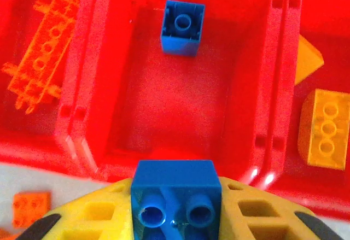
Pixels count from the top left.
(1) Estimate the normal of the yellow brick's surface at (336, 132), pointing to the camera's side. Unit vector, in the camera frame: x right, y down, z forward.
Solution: [-0.07, -0.03, -1.00]
